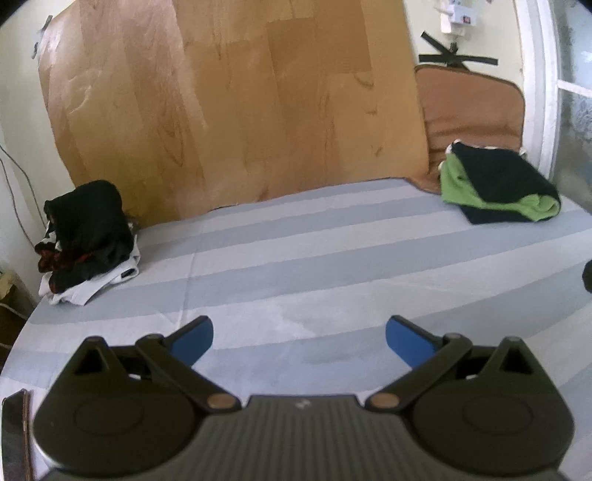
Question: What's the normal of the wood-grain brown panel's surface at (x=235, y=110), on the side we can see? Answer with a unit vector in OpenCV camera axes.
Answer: (0.09, 0.53, -0.84)

